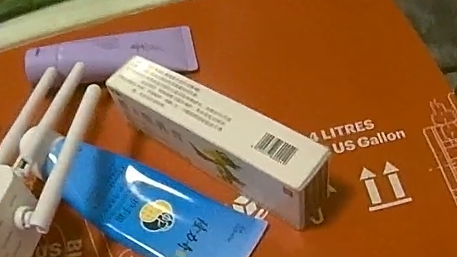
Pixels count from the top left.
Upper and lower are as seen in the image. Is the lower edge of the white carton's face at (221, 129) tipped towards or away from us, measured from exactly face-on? towards
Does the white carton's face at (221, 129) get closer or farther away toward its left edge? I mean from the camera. farther away
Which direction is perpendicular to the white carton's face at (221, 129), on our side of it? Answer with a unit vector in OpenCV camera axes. [-0.15, -0.60, -0.79]
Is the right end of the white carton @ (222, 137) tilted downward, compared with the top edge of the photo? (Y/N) Y
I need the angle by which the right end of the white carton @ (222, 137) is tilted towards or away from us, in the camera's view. 29° towards
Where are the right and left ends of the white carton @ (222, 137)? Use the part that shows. (333, 201) and (110, 75)
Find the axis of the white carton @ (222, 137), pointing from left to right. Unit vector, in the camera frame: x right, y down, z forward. [0.78, 0.43, -0.46]
